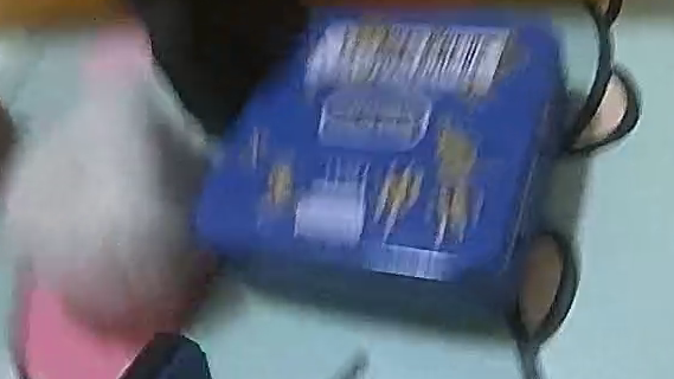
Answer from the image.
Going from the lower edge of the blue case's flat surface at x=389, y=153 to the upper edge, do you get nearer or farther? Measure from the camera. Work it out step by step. Normal (right, down, forward): (-0.30, -0.55, -0.78)
Result: farther
